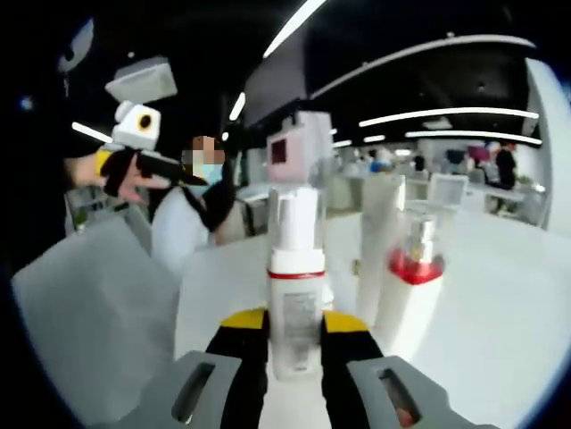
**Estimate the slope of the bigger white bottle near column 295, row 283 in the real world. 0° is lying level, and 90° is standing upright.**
78 deg

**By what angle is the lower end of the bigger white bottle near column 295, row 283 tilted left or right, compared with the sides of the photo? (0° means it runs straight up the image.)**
left by 1 deg

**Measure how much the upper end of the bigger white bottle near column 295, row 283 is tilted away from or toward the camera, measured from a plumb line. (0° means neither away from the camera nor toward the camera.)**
away from the camera by 9 deg

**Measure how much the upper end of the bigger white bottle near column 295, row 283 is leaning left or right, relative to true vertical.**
right by 7 deg

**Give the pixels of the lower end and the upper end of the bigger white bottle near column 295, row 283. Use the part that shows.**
column 294, row 380 and column 297, row 185

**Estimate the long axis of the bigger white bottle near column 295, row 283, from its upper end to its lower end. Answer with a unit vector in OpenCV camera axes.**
(-0.01, 1.00, 0.05)

